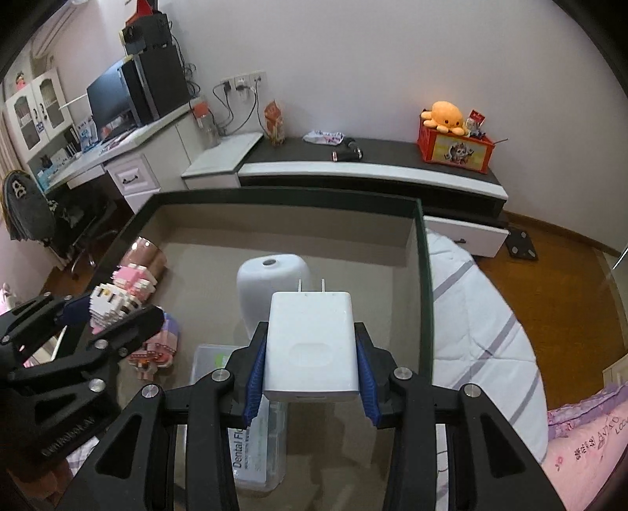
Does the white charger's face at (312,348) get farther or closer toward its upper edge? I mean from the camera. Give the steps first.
Normal (right, down, forward): [0.02, -0.69, -0.72]
Result: Farther

